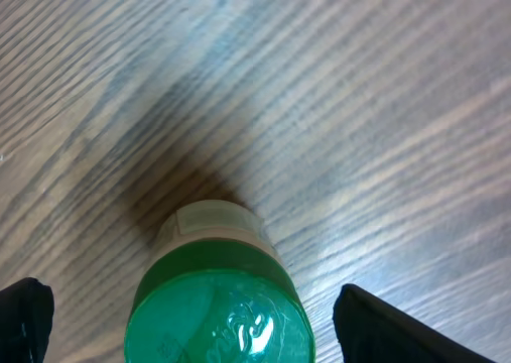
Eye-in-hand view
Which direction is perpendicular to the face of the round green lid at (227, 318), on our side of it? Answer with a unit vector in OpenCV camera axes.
(0.10, 0.06, -0.99)
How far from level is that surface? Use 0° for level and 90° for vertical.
9°
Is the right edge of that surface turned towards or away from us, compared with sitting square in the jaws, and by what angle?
towards by 6°
